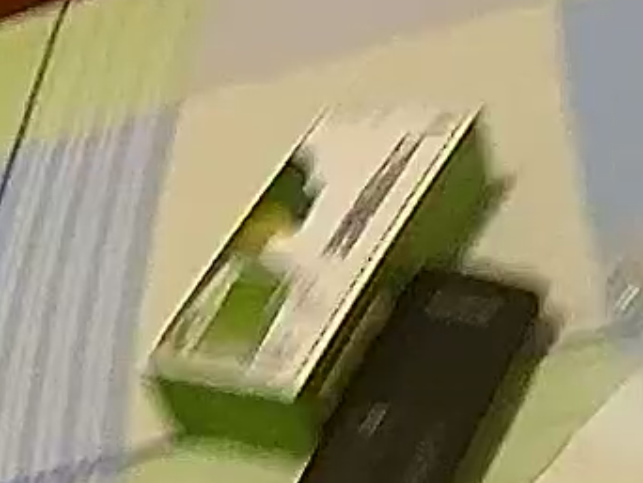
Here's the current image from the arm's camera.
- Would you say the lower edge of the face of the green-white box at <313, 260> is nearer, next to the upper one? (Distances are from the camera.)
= Yes
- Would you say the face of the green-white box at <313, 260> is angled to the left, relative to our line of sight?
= Yes
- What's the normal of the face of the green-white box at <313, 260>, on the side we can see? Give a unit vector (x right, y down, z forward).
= (-0.28, -0.73, -0.62)
